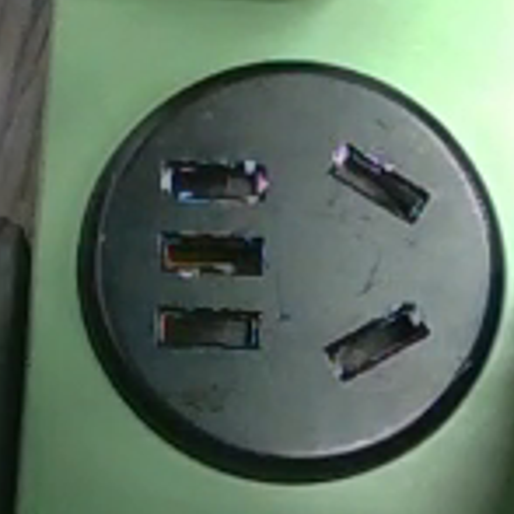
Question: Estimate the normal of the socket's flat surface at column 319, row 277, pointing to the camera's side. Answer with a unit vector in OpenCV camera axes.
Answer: x=0.02, y=-0.17, z=-0.98

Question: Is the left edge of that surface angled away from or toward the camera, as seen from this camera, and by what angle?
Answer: Toward by 4 degrees.

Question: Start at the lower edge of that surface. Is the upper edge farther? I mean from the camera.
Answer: Yep.

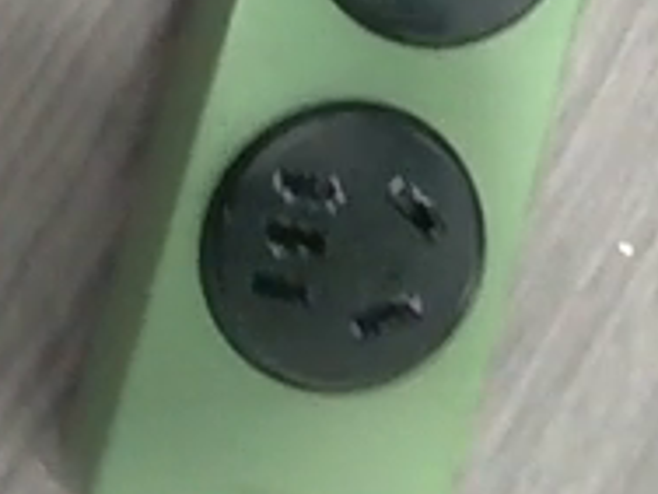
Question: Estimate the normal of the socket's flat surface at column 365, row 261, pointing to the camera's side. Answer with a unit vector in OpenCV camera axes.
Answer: x=0.22, y=0.25, z=-0.94

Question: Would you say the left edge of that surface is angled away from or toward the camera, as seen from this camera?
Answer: Toward.

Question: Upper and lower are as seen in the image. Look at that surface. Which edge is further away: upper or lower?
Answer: Lower.

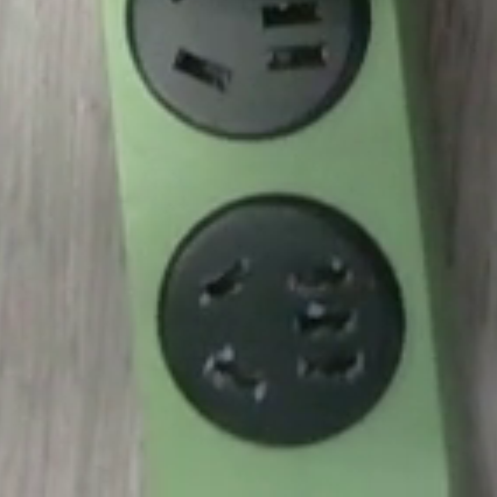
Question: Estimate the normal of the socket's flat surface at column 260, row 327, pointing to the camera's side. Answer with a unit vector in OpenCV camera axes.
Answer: x=-0.18, y=0.27, z=-0.95

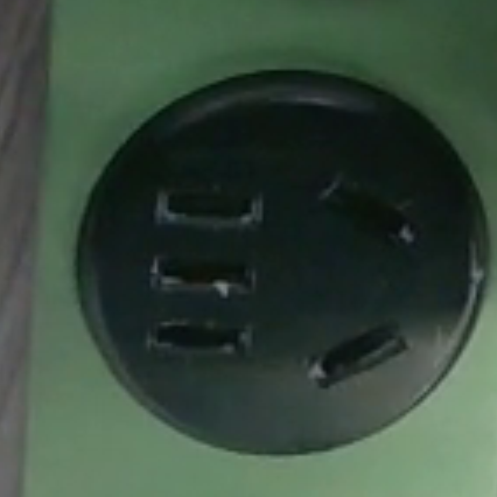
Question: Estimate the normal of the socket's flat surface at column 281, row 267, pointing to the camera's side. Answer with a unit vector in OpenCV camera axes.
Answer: x=0.01, y=0.49, z=-0.87

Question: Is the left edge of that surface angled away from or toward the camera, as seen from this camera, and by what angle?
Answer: Toward by 2 degrees.

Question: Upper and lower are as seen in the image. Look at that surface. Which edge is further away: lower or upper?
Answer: Lower.

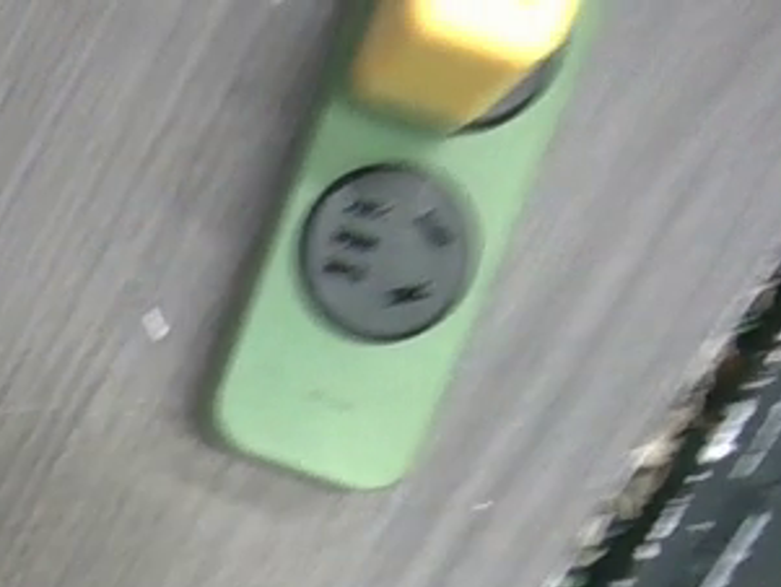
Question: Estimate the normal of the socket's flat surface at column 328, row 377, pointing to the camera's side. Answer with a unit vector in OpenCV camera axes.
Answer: x=0.29, y=-0.11, z=-0.95

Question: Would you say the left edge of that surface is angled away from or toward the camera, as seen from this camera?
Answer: Toward.

